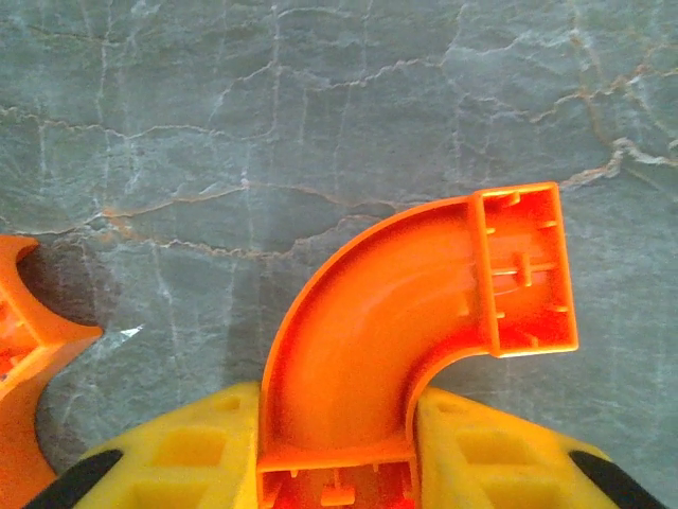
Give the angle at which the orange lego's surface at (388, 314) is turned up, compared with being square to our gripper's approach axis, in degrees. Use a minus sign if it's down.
29
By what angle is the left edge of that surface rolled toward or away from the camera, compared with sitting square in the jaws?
7 deg away.
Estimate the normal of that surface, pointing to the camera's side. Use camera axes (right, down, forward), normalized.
[-0.13, -0.04, -0.99]
